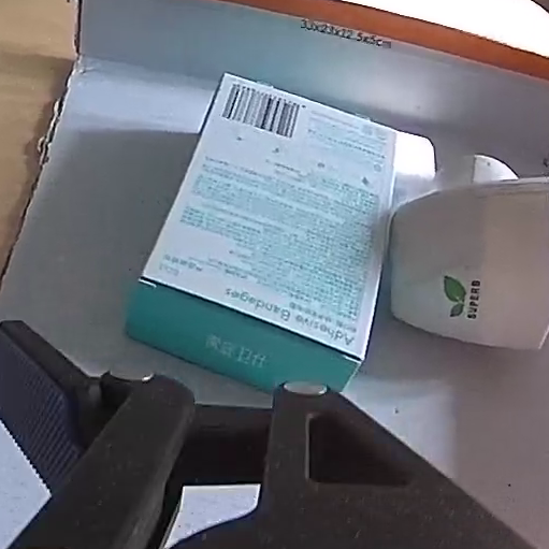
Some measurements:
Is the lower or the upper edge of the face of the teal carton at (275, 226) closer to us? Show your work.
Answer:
Normal (right, down, forward): x=0.26, y=-0.60, z=-0.76
Result: lower
